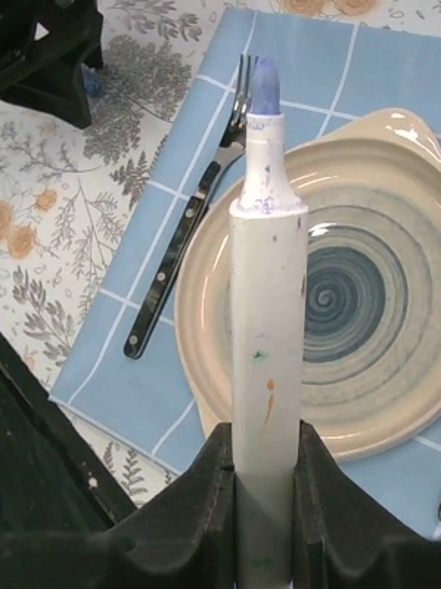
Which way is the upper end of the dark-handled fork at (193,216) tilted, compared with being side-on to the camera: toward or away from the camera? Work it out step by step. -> Ends: upper (265,64); lower (127,356)
Axis, lower to upper (right, down, forward): (0.42, -0.90, 0.13)
Result: Away from the camera.
